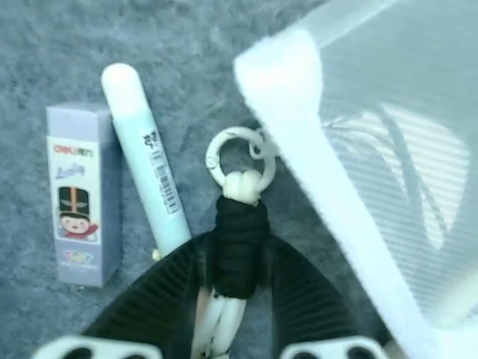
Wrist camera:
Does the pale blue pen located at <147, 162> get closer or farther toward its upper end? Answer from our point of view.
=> Closer
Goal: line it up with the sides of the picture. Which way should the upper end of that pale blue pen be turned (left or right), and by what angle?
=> Turn it right by 18°
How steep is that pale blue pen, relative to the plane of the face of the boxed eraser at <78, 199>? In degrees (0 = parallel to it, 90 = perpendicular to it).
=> 1°
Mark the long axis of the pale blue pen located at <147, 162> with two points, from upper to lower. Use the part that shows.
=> <116, 63> and <176, 253>
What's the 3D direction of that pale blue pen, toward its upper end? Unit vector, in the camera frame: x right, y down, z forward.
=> x=-0.22, y=-0.93, z=-0.29
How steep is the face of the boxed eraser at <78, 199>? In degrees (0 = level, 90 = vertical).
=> 1°
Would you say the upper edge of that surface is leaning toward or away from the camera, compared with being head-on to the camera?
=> Toward the camera
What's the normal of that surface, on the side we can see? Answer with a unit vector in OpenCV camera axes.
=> x=-0.07, y=0.33, z=-0.94
